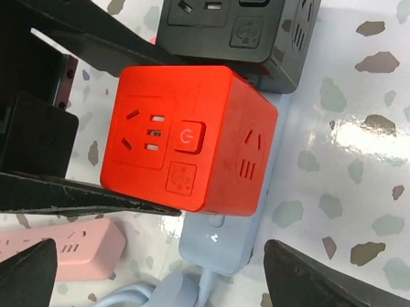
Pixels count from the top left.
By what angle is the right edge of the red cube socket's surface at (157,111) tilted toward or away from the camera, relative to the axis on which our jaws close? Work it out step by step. Normal (right, down, forward): x=-0.47, y=-0.17, z=-0.87
Line between the fingertips: x=0.99, y=0.01, z=0.11
Result: 34 degrees toward.
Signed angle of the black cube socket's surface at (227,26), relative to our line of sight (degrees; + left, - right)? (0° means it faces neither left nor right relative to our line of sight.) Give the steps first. Normal (right, down, forward): x=-0.41, y=-0.07, z=-0.91
Result: 23
